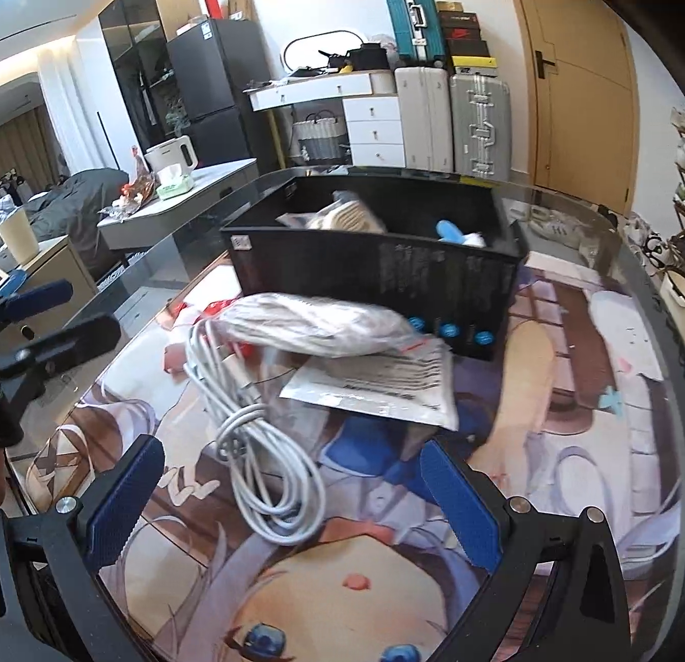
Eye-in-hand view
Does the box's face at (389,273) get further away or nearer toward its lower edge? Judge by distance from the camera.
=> Further away.
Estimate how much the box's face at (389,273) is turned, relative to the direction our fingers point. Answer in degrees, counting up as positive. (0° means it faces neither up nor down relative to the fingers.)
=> -36
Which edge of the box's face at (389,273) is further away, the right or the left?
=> Left.
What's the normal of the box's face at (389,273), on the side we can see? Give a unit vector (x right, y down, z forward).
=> x=-0.34, y=0.65, z=-0.68
